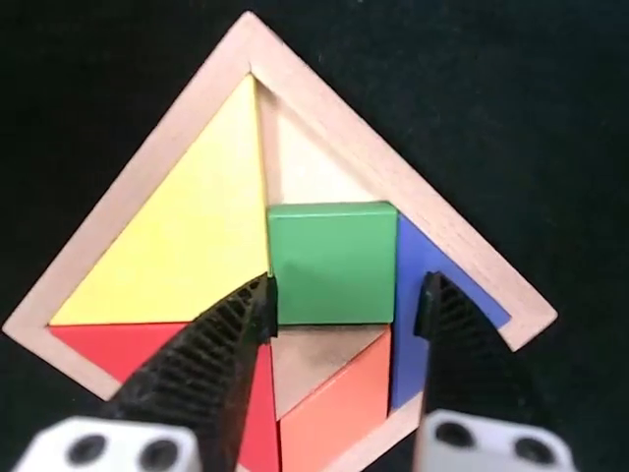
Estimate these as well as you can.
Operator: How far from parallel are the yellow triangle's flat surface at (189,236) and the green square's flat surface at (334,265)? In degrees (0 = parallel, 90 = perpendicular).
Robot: 2 degrees
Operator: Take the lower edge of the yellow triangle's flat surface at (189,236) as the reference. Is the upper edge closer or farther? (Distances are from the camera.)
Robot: closer
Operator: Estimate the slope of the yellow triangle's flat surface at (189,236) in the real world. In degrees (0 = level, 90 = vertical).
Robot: 2 degrees
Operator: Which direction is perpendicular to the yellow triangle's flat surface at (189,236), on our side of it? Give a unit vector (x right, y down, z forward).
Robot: (0.00, 0.31, -0.95)
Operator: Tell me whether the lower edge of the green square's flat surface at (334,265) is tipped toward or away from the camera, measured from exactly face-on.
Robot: away
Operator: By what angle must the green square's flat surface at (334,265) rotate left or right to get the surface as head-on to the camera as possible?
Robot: turn it 3 degrees left
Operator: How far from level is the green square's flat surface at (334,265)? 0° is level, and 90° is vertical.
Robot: 2 degrees
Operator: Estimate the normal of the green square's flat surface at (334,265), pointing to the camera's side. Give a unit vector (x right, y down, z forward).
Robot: (0.00, 0.34, -0.94)
